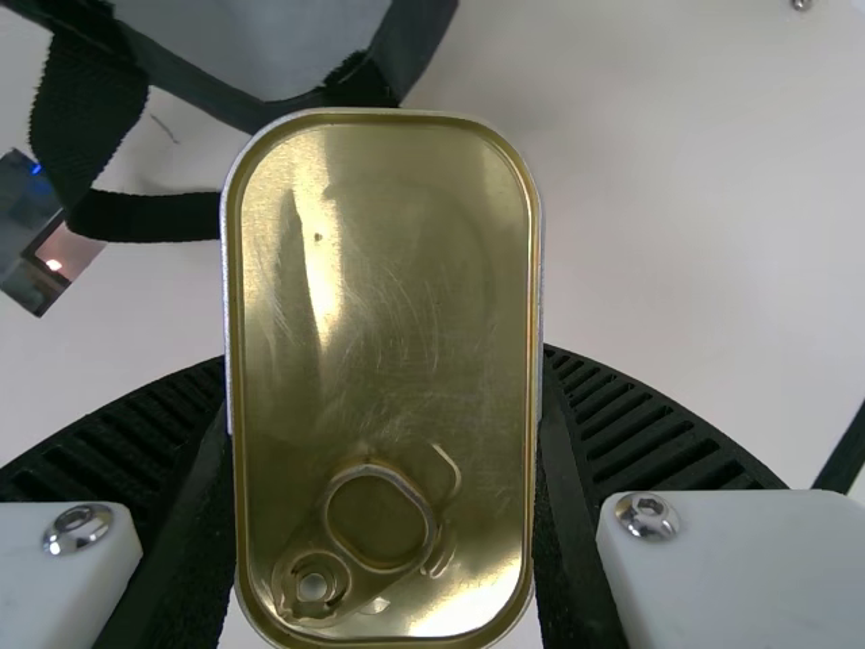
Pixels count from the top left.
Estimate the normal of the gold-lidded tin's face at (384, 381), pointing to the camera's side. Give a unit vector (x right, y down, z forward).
(0.05, 0.02, -1.00)
